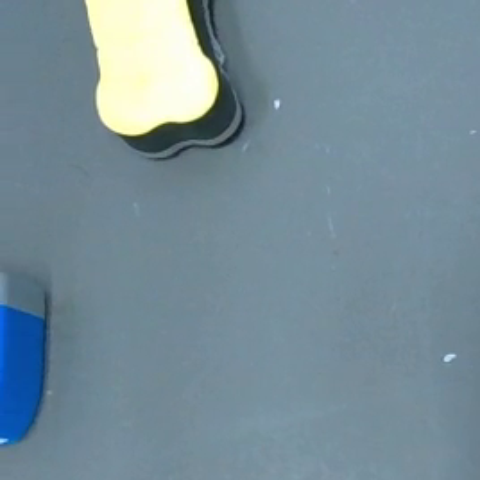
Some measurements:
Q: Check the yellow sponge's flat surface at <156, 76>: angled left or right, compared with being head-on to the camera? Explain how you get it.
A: Normal (right, down, forward): (-0.40, -0.29, -0.87)
Result: left
